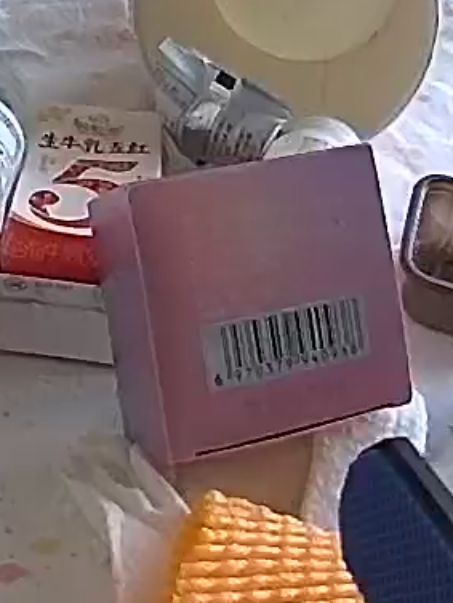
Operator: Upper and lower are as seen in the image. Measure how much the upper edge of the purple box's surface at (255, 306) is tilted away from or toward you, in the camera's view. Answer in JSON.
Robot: {"direction": "toward", "degrees": 1}
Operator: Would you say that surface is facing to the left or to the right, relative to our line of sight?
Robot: Right
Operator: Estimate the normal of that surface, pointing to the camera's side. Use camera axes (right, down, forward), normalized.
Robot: x=0.31, y=0.01, z=-0.95
